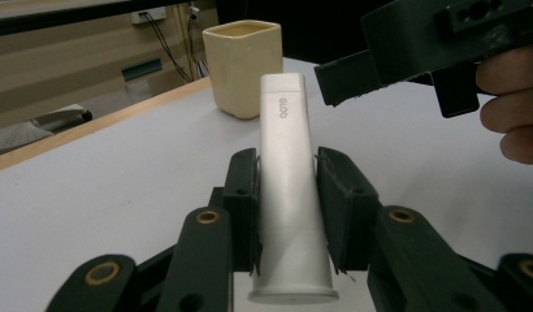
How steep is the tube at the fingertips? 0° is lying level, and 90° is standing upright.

25°

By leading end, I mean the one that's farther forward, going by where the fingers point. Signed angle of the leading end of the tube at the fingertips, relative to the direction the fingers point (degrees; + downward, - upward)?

-42

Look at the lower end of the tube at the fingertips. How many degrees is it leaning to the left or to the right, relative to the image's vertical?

3° right

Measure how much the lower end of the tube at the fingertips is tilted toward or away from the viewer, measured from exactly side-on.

29° toward

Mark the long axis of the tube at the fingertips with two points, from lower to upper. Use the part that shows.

column 294, row 303 and column 283, row 73

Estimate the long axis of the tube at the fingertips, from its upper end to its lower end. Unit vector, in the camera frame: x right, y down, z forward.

(0.01, 0.86, -0.51)

